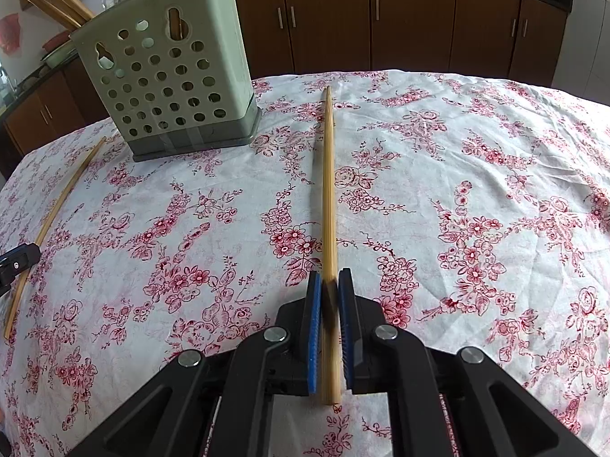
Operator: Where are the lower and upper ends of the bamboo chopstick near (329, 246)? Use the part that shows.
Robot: (331, 404) and (328, 86)
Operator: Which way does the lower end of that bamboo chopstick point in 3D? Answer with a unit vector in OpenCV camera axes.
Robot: x=-0.05, y=0.79, z=-0.61
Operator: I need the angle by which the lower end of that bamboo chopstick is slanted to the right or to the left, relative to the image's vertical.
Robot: 1 degree right
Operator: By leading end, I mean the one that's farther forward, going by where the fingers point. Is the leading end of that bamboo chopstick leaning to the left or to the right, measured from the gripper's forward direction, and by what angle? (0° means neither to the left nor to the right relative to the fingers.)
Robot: 1 degree left
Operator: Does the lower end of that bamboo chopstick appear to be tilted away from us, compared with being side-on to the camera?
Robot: no
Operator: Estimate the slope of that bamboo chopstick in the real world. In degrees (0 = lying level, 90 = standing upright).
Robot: 1 degree
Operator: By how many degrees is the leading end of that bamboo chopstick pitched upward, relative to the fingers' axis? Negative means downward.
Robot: 34
